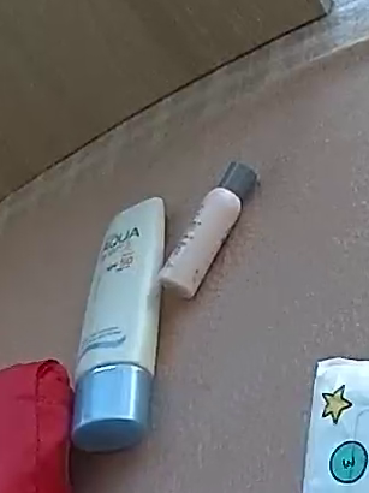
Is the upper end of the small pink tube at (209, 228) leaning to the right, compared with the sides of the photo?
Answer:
Yep
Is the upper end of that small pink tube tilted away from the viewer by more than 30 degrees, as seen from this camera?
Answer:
Nope
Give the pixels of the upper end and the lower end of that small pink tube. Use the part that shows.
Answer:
(246, 165) and (173, 291)
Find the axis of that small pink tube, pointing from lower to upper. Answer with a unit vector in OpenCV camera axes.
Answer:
[0.48, -0.83, 0.27]
